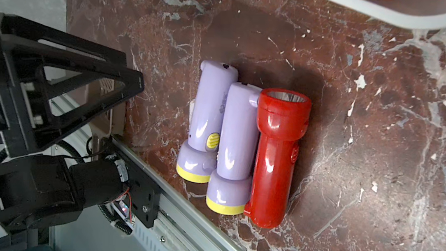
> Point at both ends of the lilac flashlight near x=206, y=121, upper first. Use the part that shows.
x=220, y=62 and x=192, y=182
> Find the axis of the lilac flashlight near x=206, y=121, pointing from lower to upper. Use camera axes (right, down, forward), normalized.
x=0.24, y=-0.92, z=-0.32
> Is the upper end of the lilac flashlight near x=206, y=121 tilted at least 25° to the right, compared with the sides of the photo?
nope
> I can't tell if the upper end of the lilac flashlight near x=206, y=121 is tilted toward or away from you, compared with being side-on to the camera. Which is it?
toward
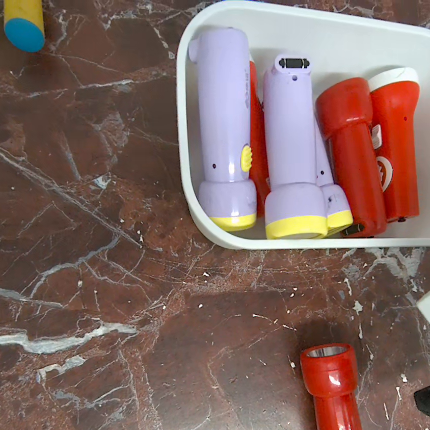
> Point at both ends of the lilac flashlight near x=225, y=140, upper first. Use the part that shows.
x=218, y=28 and x=231, y=231
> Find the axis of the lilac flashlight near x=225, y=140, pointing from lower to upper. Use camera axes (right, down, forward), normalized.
x=-0.08, y=-0.99, z=-0.13
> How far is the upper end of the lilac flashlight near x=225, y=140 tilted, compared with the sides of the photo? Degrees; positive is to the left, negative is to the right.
4
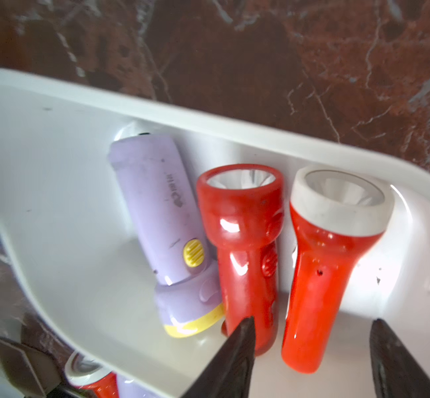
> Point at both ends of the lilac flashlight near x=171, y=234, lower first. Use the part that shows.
x=199, y=332 and x=141, y=134
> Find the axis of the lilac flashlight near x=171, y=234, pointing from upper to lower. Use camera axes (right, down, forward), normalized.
x=0.25, y=0.97, z=0.05
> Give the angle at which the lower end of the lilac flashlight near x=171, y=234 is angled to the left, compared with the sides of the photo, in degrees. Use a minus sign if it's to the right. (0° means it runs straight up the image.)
-16
